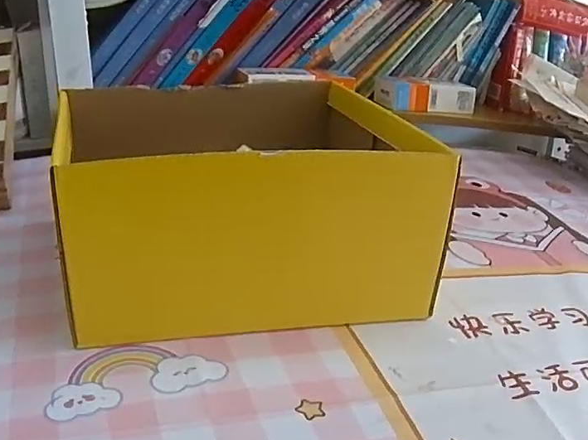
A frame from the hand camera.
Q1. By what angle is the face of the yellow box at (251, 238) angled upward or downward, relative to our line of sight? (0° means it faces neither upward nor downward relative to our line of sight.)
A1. 27° down

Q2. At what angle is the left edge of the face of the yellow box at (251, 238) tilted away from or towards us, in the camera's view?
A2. 16° towards

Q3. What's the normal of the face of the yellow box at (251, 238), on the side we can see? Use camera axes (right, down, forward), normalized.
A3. x=0.30, y=0.41, z=-0.86

